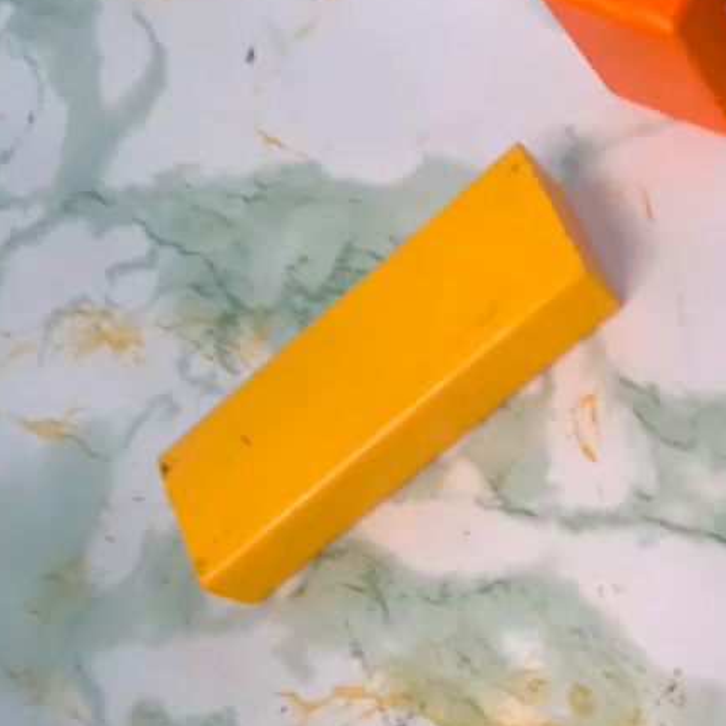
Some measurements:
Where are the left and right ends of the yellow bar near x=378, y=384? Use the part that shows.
x=180, y=560 and x=571, y=213

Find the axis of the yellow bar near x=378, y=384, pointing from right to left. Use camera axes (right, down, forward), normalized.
x=-0.73, y=0.62, z=0.28

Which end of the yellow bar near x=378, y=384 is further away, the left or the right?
left

